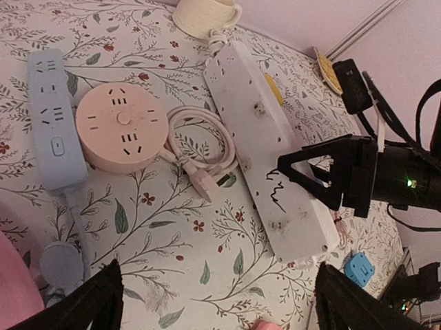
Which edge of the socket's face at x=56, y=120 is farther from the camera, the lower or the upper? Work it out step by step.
Normal (right, down, forward): x=0.48, y=-0.43, z=-0.76
Result: The upper edge
